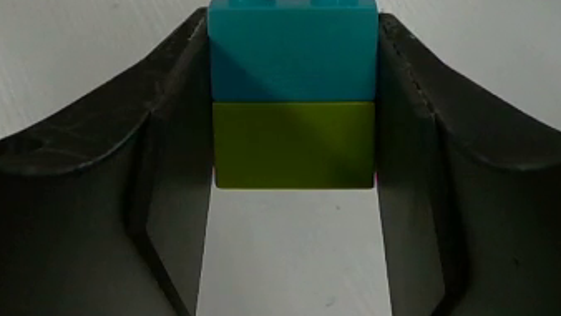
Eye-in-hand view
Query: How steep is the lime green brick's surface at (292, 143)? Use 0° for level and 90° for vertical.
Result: 36°
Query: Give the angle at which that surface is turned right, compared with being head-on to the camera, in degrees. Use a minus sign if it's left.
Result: -1
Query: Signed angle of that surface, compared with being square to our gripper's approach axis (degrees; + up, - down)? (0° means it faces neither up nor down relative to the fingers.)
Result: 32
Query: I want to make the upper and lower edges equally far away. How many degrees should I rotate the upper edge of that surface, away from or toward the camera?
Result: Turn it away from the camera by 35°
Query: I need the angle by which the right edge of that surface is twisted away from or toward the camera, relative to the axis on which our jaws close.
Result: 0°
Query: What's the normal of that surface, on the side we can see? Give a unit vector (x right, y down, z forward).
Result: (-0.04, 0.58, -0.81)
